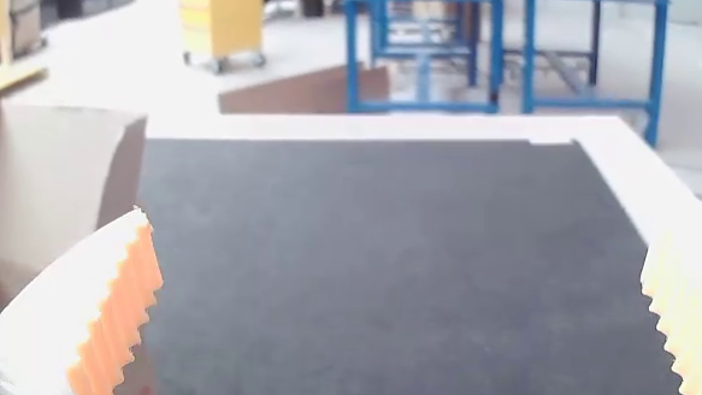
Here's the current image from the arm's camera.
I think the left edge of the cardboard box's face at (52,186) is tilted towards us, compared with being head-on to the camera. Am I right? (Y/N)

N

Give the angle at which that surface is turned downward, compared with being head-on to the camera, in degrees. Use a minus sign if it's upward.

-8

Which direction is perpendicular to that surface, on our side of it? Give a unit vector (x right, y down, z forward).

[-0.27, -0.09, -0.96]

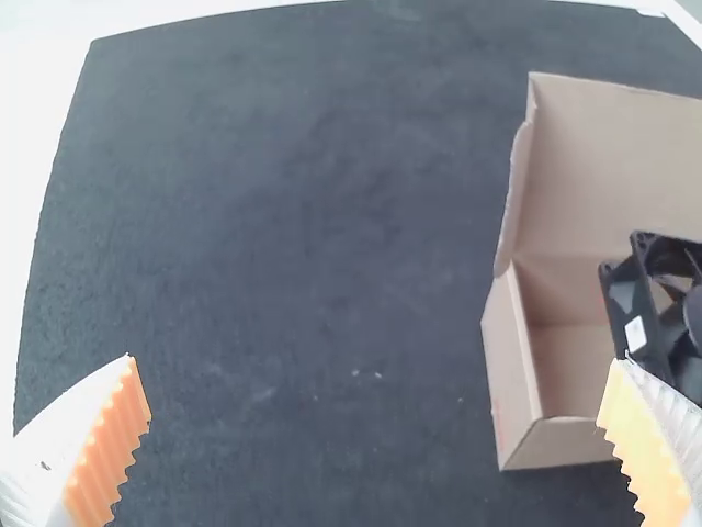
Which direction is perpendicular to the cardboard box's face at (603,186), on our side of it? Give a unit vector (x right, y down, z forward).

[0.01, 0.39, -0.92]

